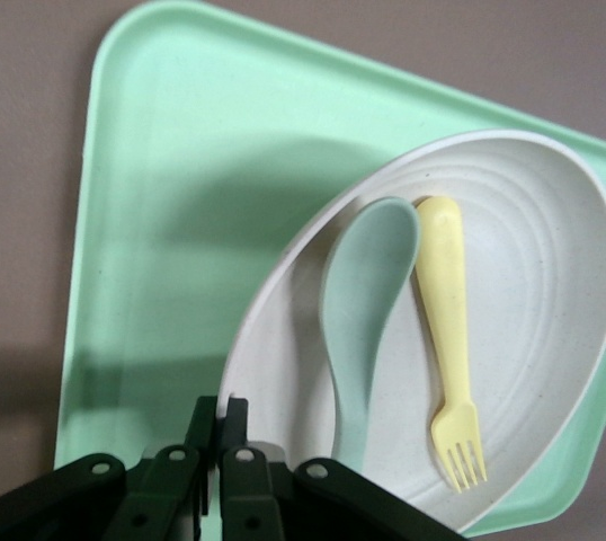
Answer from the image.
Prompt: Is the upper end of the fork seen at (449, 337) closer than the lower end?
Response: yes

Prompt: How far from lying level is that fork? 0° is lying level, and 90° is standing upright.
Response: 5 degrees

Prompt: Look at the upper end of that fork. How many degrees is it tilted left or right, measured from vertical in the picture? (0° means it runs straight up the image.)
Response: left by 6 degrees

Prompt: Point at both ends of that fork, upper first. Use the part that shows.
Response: (435, 197) and (464, 492)

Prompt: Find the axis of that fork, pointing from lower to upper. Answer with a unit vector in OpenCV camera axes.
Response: [-0.21, -0.89, -0.40]

